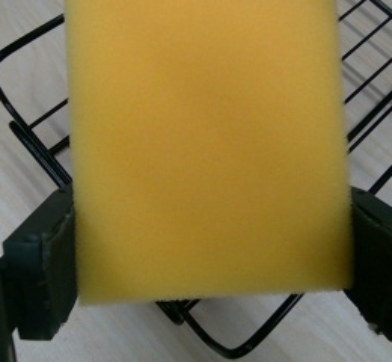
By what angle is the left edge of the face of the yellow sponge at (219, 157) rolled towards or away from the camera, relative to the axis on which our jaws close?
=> 1 degree away from the camera
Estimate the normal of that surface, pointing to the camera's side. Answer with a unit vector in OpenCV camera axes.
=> (0.04, 0.00, -1.00)
